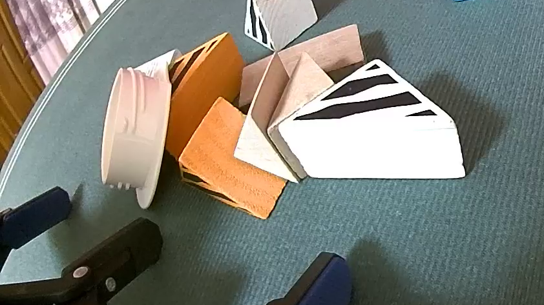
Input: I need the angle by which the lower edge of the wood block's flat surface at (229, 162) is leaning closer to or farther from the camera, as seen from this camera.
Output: closer by 12°
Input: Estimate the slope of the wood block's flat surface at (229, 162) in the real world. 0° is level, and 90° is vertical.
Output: 45°
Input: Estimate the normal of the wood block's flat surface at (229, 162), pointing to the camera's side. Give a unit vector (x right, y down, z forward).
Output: (0.17, -0.23, -0.96)
